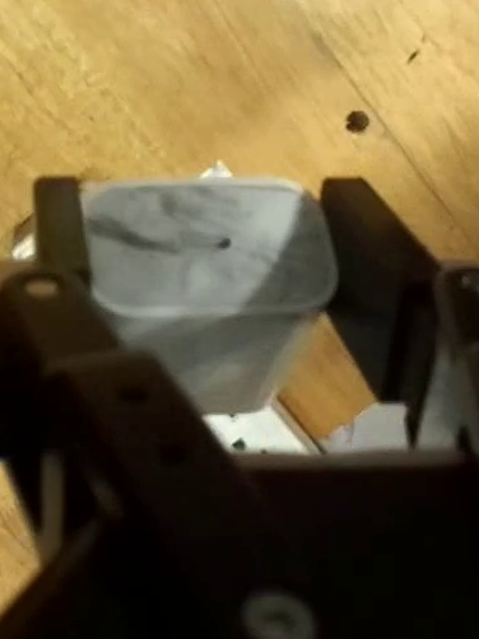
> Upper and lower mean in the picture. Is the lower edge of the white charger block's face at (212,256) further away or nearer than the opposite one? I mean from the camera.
Nearer
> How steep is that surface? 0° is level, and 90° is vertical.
41 degrees
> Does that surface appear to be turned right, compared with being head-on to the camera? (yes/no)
Yes
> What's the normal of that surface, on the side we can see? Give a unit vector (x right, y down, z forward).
x=0.19, y=-0.34, z=-0.92
